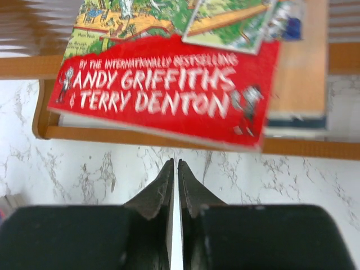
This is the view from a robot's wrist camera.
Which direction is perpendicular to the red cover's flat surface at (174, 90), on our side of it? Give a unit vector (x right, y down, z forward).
x=-0.34, y=-0.19, z=-0.92
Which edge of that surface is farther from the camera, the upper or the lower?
upper
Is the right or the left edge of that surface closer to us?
right
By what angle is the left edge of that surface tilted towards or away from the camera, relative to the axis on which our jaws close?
away by 21°
